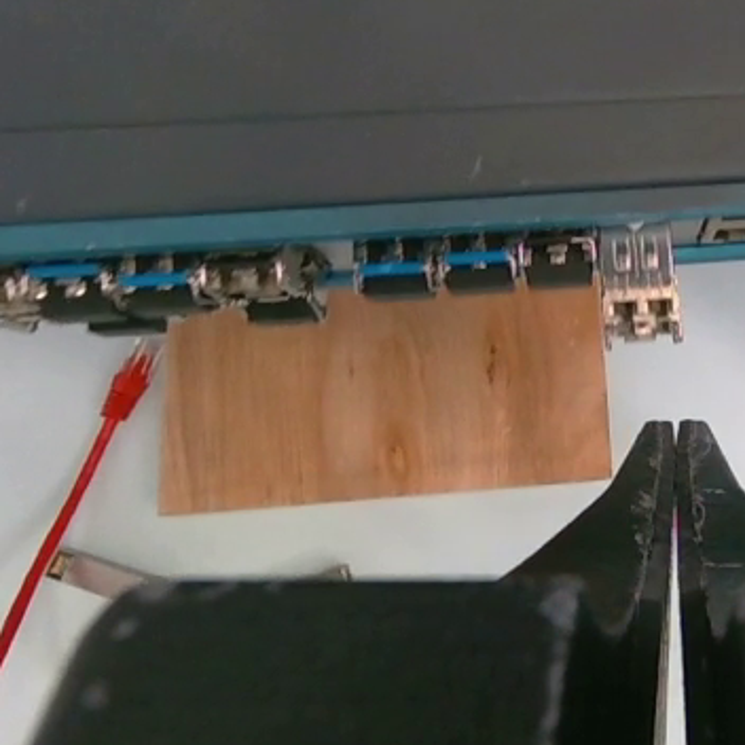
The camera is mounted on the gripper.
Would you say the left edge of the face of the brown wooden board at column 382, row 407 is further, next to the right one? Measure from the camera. Yes
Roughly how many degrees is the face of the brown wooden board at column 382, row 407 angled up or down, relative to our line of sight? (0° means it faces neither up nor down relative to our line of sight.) Up by 7°
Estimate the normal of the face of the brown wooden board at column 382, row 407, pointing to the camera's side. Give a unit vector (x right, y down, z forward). x=-0.21, y=-0.16, z=-0.97
